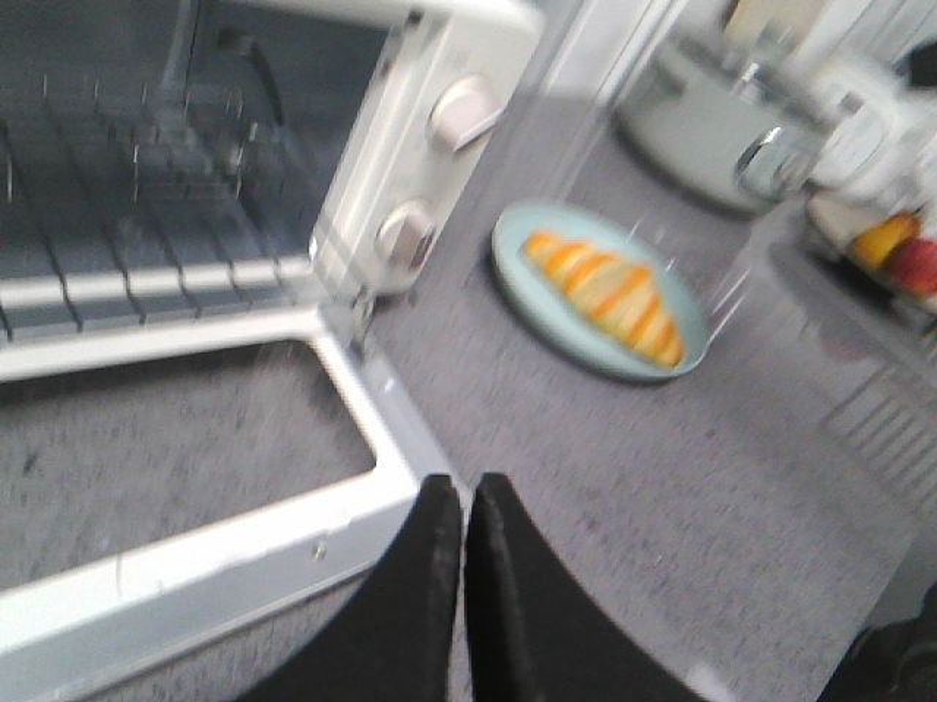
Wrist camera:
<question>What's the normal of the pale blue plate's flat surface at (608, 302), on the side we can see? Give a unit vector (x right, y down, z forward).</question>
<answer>x=0.41, y=-0.65, z=-0.65</answer>
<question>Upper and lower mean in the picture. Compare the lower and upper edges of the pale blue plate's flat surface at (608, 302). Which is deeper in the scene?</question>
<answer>the upper edge</answer>
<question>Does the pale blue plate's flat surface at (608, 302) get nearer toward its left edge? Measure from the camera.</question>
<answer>yes</answer>
